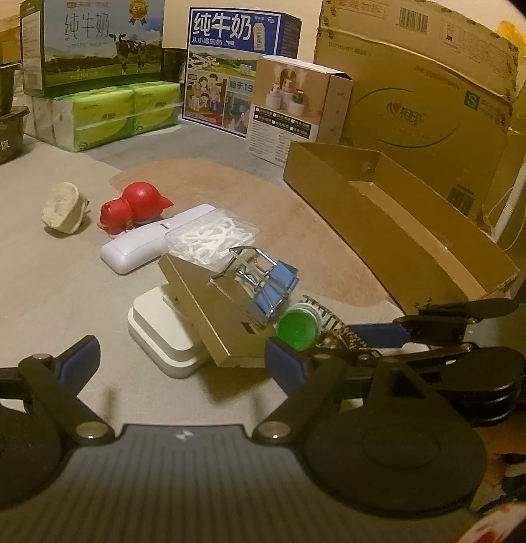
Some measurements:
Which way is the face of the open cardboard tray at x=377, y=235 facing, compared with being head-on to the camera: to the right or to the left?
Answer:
left
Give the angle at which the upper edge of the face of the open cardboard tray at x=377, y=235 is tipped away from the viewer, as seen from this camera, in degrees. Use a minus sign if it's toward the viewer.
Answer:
-7
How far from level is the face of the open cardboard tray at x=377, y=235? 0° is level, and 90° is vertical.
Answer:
88 deg
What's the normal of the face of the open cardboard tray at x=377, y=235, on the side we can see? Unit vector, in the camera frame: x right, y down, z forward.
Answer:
x=-0.88, y=0.15, z=-0.44
